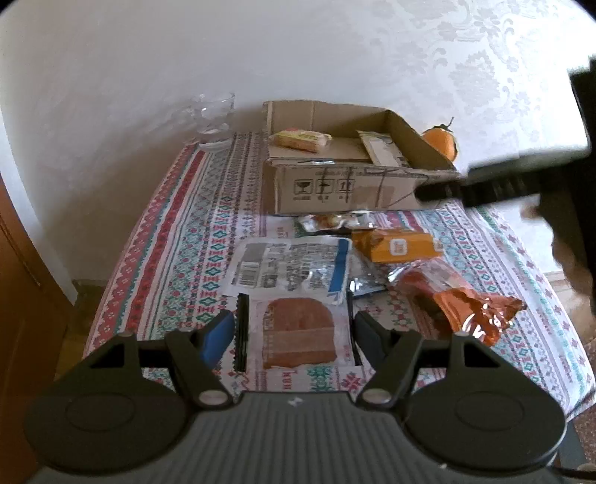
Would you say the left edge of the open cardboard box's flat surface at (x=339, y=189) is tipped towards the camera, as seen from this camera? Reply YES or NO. YES
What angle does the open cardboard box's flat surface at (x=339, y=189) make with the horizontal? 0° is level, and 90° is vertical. 88 degrees.
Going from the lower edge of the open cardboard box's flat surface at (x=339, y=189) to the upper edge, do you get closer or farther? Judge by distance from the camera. Closer.
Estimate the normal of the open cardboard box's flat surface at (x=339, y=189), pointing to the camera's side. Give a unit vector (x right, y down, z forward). x=0.14, y=0.71, z=-0.69
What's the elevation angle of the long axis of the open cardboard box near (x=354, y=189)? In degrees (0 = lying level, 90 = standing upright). 3 degrees.
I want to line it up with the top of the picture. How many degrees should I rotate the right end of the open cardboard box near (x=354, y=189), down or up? Turn it 2 degrees down.
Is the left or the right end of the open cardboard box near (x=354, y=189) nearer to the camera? The left end.
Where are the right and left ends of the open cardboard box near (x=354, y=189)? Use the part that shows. (x=434, y=188) and (x=273, y=194)
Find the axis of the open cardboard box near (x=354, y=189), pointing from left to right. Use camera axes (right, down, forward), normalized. x=0.99, y=-0.08, z=0.11
